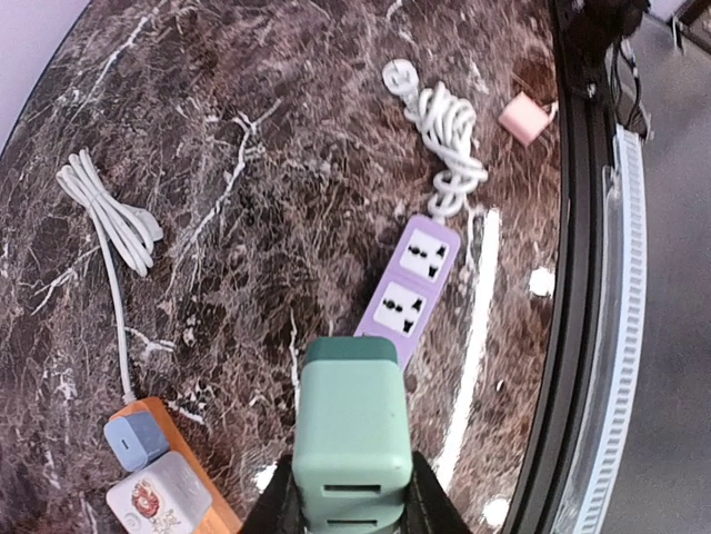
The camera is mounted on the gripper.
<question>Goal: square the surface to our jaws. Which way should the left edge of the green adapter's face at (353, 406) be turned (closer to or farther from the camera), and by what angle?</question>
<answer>Turn it 1 degree farther from the camera</answer>
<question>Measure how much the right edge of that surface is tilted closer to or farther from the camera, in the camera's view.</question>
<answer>1 degree farther</answer>
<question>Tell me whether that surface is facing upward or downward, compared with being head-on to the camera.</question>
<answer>Up</answer>
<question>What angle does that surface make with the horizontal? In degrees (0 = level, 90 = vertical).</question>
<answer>49 degrees</answer>
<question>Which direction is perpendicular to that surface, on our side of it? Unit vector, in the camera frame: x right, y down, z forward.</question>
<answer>[0.01, -0.87, -0.49]</answer>
